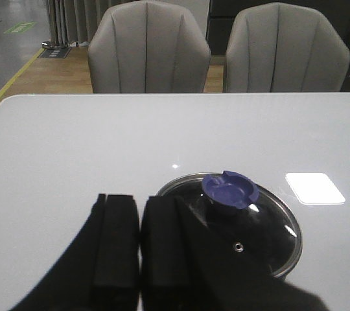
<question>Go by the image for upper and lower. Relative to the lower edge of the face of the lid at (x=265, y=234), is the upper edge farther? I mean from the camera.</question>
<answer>yes</answer>
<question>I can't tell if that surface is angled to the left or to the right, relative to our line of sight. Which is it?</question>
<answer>right</answer>
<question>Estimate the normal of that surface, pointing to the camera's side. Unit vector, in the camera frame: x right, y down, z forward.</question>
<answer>x=0.26, y=-0.74, z=-0.63</answer>
